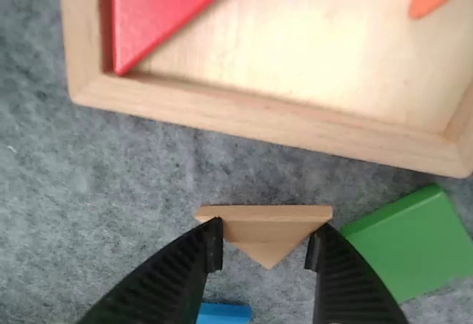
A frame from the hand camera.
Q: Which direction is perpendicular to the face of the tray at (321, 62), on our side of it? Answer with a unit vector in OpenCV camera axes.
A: x=-0.06, y=0.47, z=-0.88
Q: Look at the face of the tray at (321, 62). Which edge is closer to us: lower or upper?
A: Upper.
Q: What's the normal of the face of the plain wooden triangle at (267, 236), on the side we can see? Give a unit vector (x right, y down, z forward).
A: x=-0.14, y=0.52, z=-0.85
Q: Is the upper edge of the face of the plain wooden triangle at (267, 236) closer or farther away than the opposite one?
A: Closer.
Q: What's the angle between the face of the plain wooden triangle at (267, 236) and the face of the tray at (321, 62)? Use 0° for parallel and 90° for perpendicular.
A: 5°.
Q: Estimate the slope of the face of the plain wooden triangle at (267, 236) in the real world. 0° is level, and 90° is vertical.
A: 5°.
